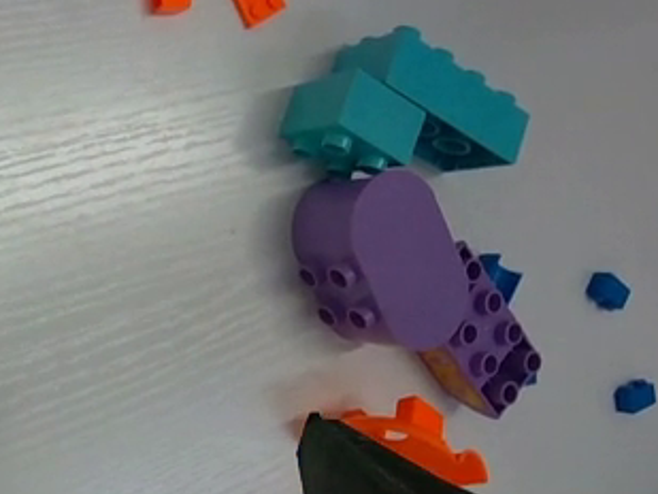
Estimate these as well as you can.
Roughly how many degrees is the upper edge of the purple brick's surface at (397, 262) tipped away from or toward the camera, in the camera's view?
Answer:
2 degrees toward.
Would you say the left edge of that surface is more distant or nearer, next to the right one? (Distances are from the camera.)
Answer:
Nearer.
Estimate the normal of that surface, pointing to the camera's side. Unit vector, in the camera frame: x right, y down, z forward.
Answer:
[0.60, 0.01, -0.80]
